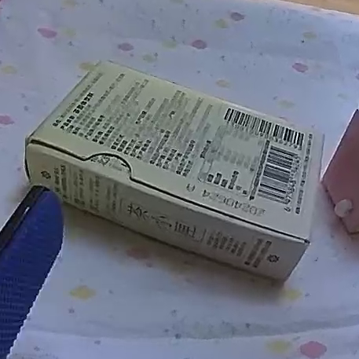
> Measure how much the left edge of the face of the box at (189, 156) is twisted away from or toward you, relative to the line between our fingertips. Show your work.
Normal (right, down, forward): [0.17, -0.67, -0.72]
Line between the fingertips: [1.00, 0.02, -0.10]
Result: Toward by 13°
